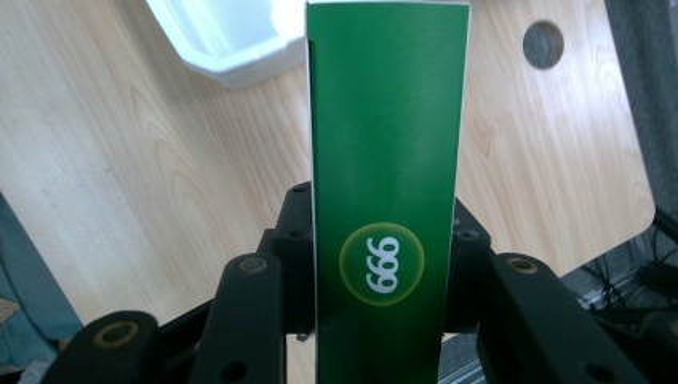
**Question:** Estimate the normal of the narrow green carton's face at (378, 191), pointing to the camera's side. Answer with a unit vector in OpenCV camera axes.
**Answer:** [0.01, 0.24, -0.97]

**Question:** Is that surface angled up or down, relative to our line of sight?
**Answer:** Down.

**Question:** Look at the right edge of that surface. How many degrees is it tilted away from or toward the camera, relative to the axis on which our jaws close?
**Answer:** 0°.

